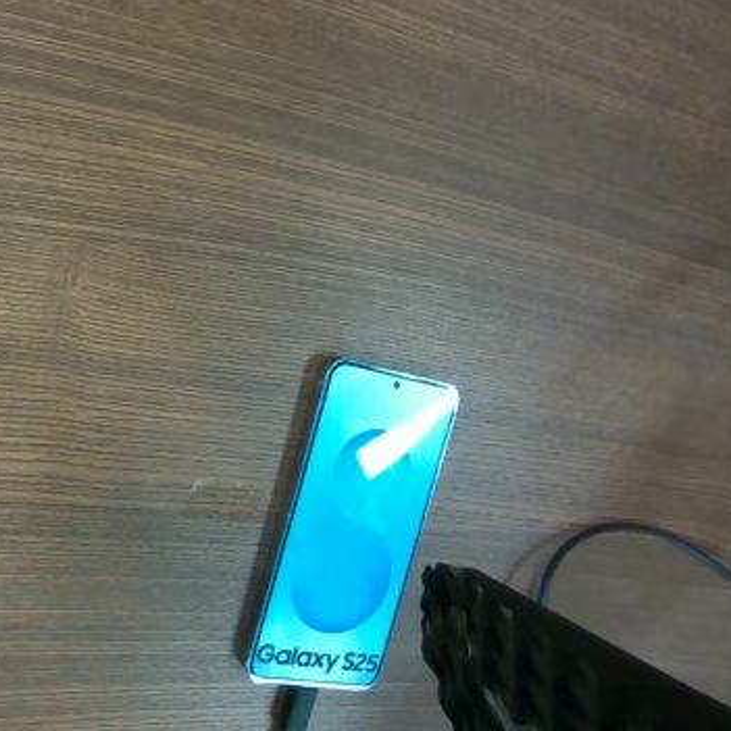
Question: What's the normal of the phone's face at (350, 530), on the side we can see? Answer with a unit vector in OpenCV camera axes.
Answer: (0.55, 0.14, -0.82)

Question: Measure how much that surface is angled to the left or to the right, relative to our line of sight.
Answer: 34° right

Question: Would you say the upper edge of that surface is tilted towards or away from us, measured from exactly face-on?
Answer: Towards

